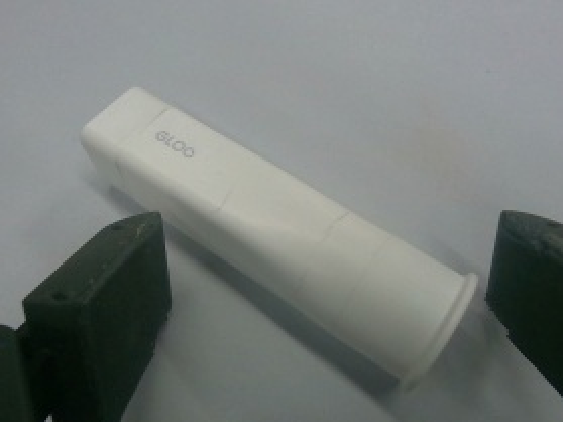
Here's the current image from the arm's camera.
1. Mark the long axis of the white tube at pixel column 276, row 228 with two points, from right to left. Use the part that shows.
column 446, row 342 and column 97, row 108
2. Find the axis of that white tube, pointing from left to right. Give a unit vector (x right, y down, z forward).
x=0.79, y=0.52, z=-0.32
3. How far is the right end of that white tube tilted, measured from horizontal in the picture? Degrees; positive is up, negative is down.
-34
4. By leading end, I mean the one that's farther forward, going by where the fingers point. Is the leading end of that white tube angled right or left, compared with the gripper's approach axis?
left
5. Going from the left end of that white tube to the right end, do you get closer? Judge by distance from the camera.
yes
